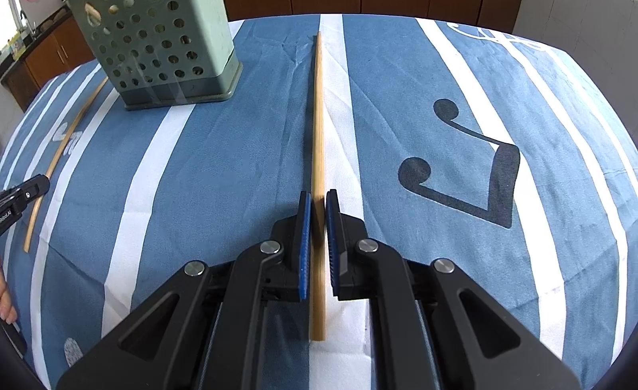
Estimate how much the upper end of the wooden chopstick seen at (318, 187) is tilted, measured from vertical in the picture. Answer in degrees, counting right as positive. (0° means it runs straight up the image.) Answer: 0
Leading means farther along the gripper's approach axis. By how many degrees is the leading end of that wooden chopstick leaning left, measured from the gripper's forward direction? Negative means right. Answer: 0
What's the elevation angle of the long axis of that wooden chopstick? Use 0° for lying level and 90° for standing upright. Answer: 0 deg.
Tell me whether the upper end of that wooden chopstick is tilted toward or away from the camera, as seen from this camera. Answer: Away from the camera.
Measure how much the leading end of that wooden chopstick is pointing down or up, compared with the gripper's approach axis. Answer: Up by 35 deg.
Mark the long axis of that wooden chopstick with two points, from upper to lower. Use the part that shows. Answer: (318, 31) and (317, 340)
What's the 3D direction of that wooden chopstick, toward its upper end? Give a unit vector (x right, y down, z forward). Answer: x=0.00, y=-0.89, z=0.45
